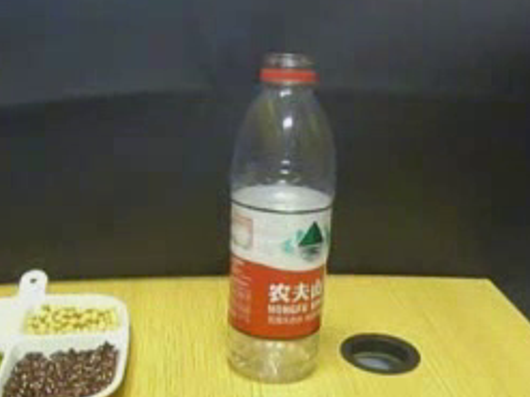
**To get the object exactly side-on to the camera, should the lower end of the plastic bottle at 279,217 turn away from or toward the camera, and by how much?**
turn it 7 degrees toward the camera

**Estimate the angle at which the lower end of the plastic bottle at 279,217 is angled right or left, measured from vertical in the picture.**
3 degrees left

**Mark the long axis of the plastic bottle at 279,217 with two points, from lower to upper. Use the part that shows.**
269,381 and 284,54

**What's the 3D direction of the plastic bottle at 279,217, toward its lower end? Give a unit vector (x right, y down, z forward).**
x=-0.04, y=1.00, z=0.08

